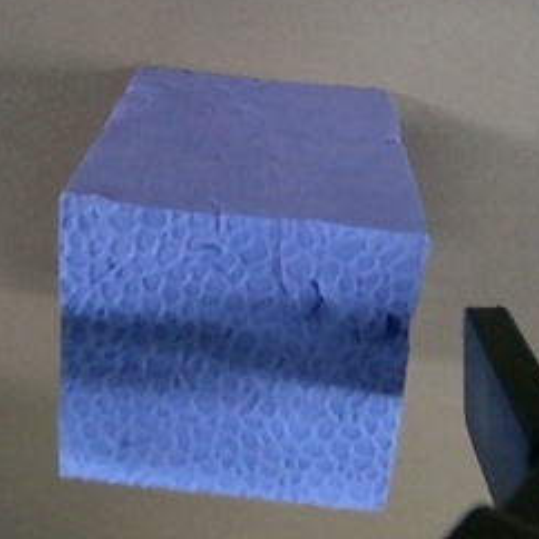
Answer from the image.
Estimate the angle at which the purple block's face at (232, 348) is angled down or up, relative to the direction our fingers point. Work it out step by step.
Normal (right, down, forward): (-0.05, 0.53, -0.84)
Fingers: (-0.01, -0.40, 0.92)
Result: Down by 9 deg
